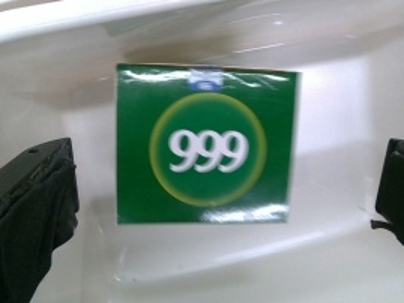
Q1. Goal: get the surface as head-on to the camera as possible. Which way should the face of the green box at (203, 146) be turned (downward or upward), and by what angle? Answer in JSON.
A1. {"turn": "up", "degrees": 10}

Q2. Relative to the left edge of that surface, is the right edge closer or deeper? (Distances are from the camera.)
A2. Deeper

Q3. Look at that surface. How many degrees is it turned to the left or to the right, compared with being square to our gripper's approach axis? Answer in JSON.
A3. {"direction": "right", "degrees": 8}

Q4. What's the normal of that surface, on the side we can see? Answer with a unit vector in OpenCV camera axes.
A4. [0.17, 0.18, -0.97]

